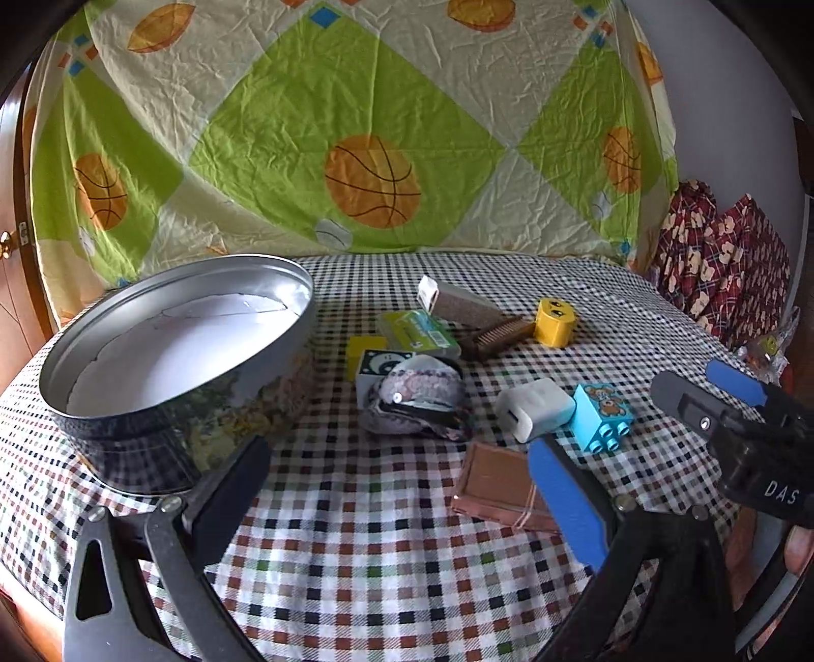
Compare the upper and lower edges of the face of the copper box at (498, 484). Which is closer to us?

Lower.

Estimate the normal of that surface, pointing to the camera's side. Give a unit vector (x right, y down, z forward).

x=0.04, y=-0.87, z=-0.50

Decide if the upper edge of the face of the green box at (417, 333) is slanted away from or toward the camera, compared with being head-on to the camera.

Away.

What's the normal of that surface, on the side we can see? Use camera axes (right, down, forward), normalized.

x=0.05, y=-0.88, z=-0.48

